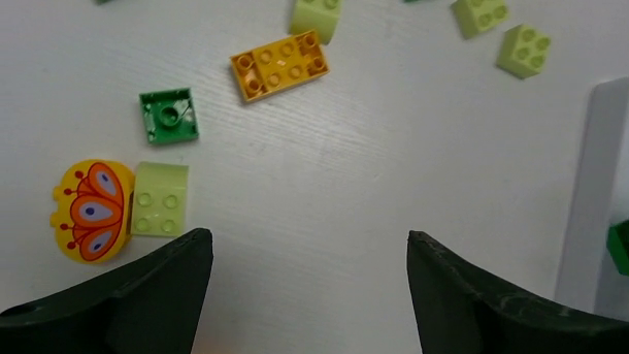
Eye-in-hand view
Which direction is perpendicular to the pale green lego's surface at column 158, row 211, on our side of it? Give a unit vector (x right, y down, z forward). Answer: (0.31, 0.00, -0.95)
